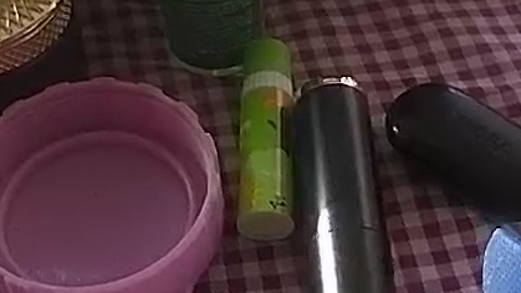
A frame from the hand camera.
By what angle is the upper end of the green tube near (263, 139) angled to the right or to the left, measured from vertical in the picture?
1 deg to the right

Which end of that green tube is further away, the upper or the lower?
the upper end

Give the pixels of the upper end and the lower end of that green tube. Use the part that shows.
(265, 35) and (260, 242)

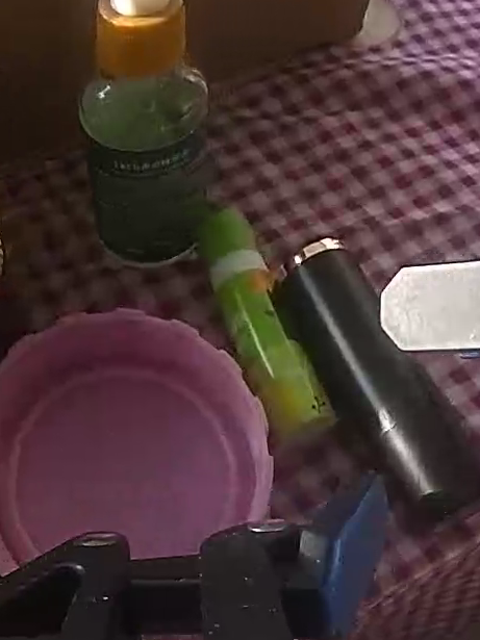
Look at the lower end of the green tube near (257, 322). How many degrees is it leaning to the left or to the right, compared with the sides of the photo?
23 deg to the right

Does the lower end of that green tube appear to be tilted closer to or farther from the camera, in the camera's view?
closer to the camera

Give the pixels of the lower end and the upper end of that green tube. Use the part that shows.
(307, 438) and (211, 205)

